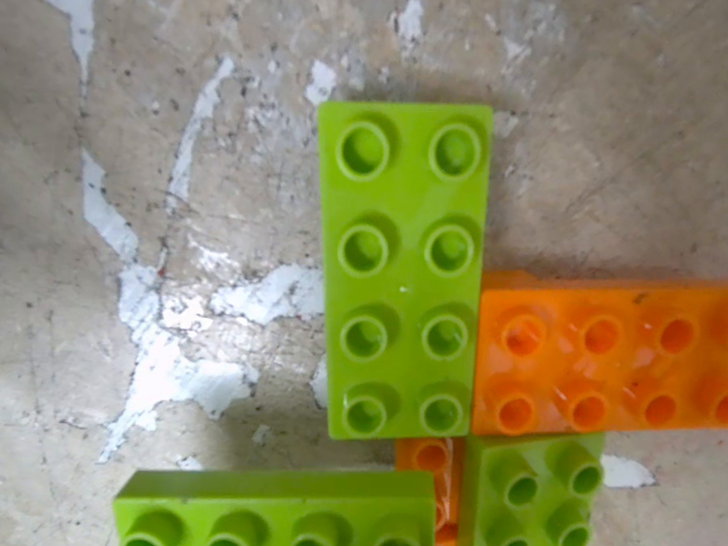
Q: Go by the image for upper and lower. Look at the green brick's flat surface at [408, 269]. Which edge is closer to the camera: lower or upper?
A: The upper edge
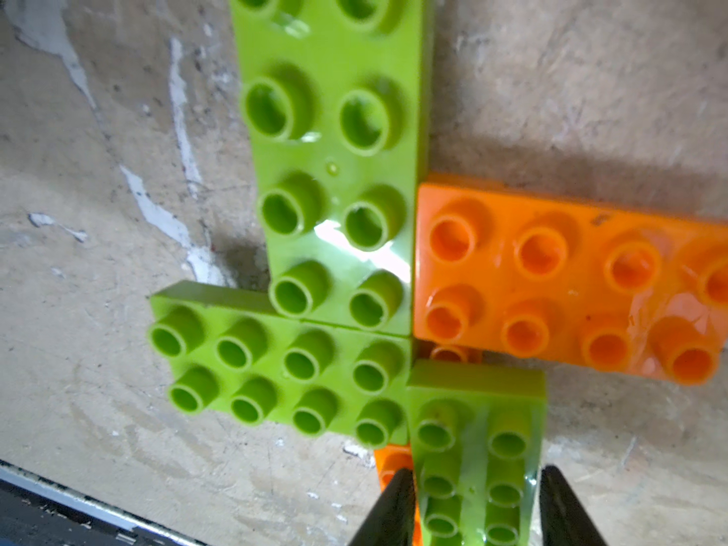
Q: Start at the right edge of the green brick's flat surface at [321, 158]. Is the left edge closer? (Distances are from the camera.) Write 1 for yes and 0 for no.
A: 0
